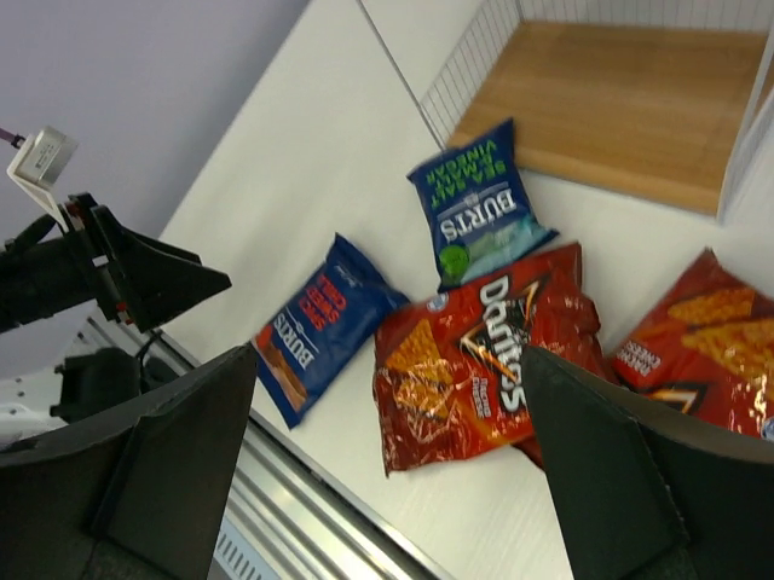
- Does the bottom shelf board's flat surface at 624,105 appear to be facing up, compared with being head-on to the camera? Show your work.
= Normal (right, down, forward): [-0.45, -0.36, -0.82]
Result: yes
